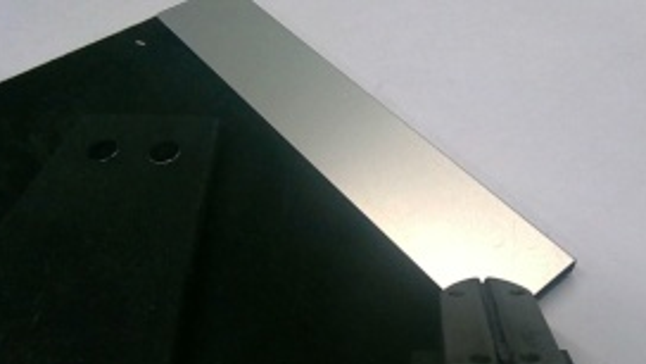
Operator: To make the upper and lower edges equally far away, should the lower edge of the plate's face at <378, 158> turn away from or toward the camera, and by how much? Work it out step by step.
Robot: Normal (right, down, forward): [-0.18, -0.65, -0.74]
Result: Turn it away from the camera by 44 deg
